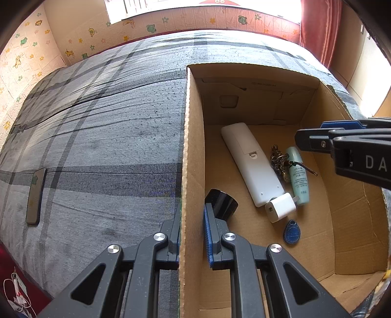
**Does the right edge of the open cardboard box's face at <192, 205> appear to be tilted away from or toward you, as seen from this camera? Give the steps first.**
Normal (right, down, forward): [0.95, -0.15, -0.27]
Result: Away from me

